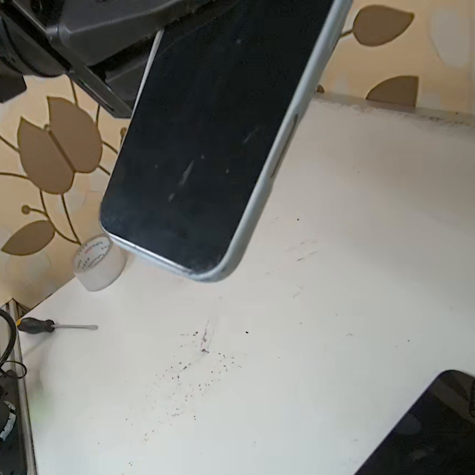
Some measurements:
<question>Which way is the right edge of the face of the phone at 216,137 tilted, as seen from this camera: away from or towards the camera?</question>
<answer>Towards.</answer>
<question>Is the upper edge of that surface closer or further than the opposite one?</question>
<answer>Further.</answer>
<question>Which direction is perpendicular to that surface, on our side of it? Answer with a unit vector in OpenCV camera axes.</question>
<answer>(-0.36, -0.28, -0.89)</answer>
